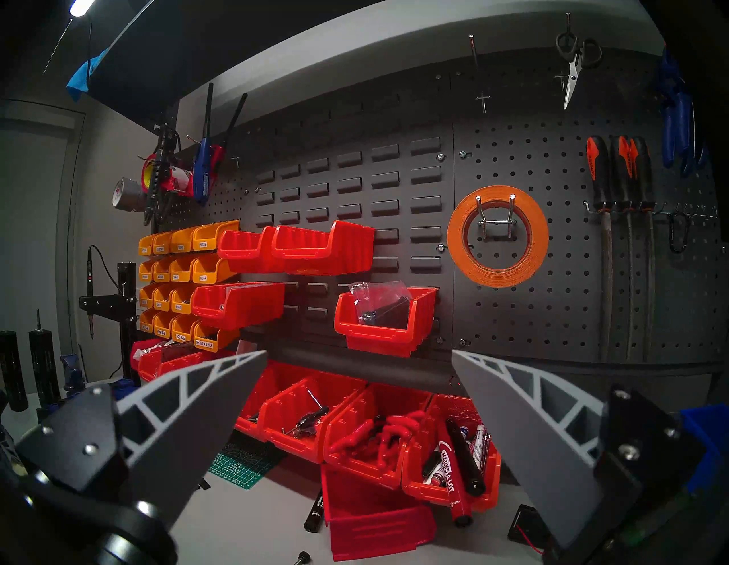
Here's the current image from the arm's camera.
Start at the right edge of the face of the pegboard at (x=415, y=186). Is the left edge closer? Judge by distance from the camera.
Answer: No
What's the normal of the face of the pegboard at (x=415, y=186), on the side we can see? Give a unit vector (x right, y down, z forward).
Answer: [-0.43, 0.03, -0.90]
